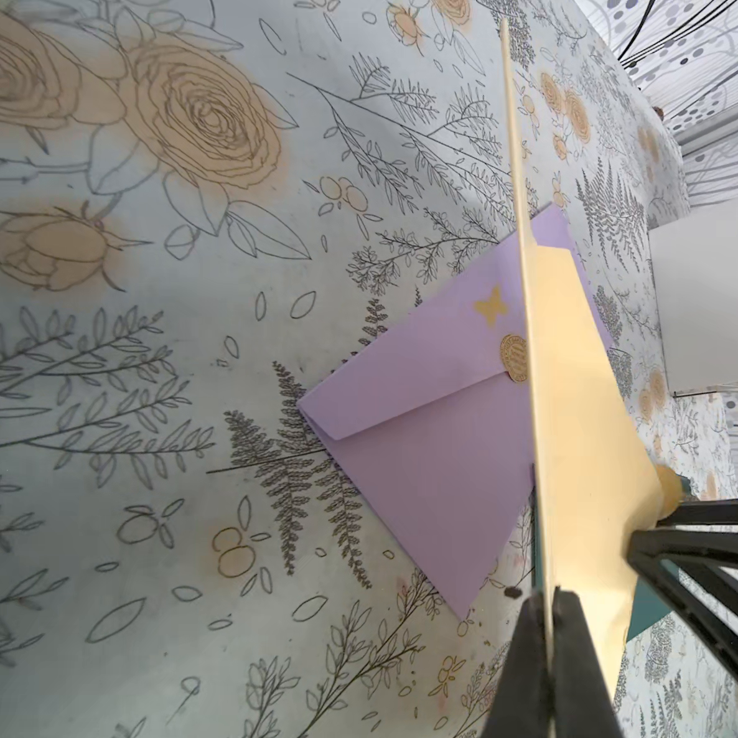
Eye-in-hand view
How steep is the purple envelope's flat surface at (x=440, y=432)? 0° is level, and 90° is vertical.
0°.
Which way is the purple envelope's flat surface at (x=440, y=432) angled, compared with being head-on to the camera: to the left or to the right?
To the right.
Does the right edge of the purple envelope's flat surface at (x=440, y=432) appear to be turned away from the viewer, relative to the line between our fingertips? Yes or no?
Yes.
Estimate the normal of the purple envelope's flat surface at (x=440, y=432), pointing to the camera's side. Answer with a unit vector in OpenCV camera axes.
[0.55, -0.15, -0.82]
